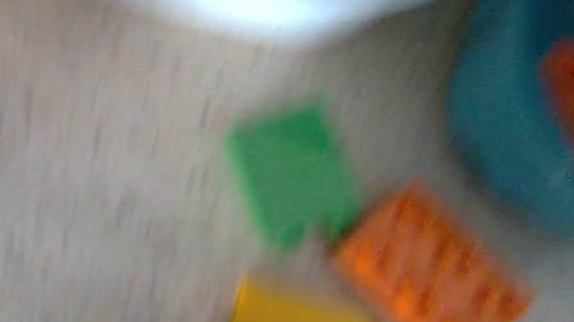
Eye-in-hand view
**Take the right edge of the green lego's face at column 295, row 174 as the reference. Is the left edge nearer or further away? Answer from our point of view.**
nearer

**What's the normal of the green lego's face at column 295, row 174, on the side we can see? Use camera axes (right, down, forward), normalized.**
[0.18, -0.14, -0.97]

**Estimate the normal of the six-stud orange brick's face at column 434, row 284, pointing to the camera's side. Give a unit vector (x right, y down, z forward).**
[0.18, -0.11, -0.98]

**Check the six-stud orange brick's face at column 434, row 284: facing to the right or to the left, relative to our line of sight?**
to the right

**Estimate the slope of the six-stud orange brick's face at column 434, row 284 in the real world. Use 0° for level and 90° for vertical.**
2 degrees

